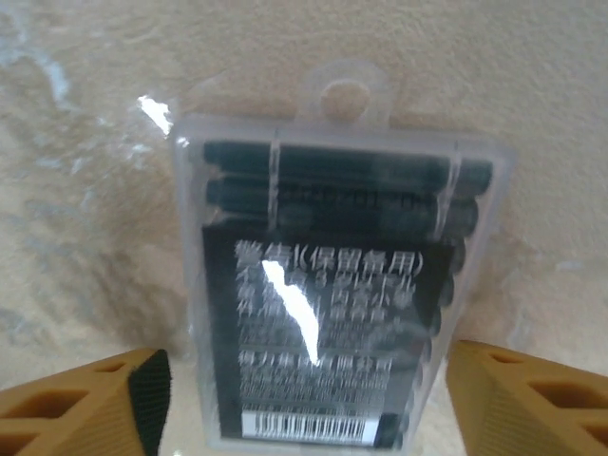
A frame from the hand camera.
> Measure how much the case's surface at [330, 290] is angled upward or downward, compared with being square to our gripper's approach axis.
Down by 1 degree
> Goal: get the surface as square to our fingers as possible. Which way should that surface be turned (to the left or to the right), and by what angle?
Turn it right by 2 degrees
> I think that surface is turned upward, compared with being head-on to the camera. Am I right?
Nope
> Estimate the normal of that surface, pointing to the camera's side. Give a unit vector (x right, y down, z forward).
(-0.03, 0.45, -0.89)
